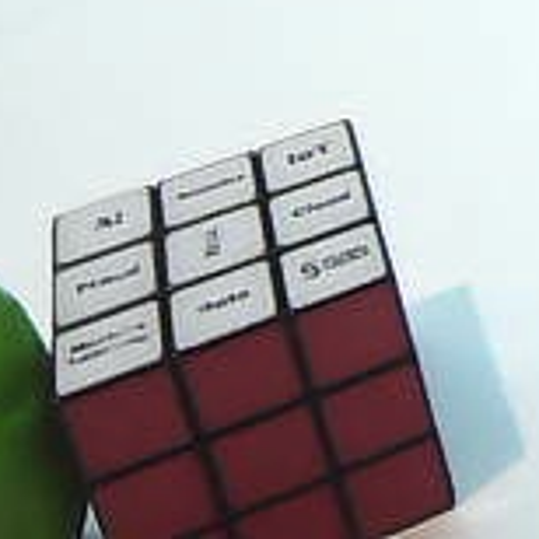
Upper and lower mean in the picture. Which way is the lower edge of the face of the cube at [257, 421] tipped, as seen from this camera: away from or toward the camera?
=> away from the camera
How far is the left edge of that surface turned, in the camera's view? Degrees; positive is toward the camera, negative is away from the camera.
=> 9
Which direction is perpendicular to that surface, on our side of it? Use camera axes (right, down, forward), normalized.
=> [0.12, 0.58, -0.81]
